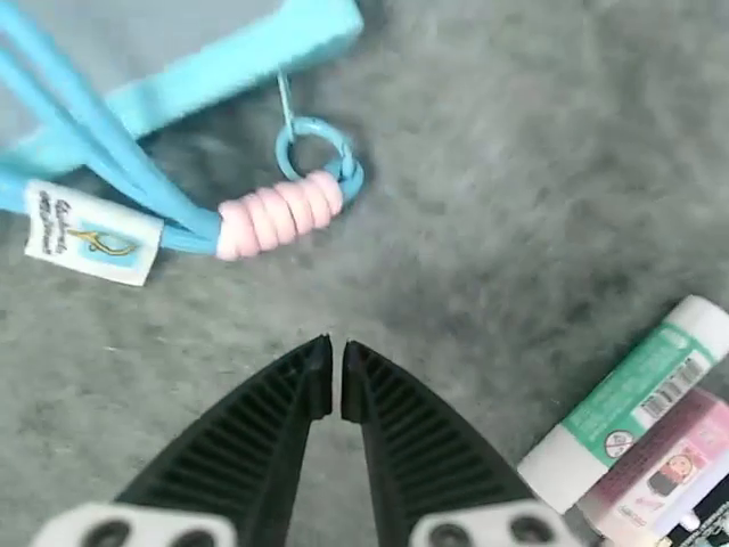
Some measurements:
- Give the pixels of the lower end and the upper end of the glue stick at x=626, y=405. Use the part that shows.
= x=539, y=497 and x=718, y=307
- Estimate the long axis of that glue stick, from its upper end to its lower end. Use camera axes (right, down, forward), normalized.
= [-0.68, 0.74, 0.04]
